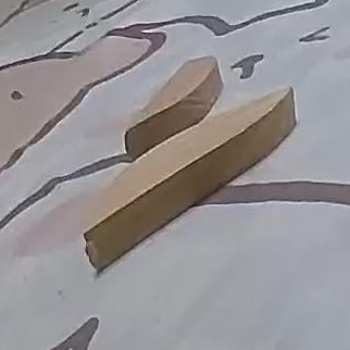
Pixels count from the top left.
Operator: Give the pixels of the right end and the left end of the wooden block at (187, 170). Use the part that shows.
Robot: (298, 102) and (82, 248)
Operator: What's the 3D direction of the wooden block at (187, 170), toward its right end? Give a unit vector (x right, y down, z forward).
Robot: (0.79, -0.49, 0.37)
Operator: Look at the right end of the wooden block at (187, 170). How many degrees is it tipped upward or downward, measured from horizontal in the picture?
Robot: 34° up
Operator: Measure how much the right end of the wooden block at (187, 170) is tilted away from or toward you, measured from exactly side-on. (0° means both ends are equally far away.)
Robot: 24° away
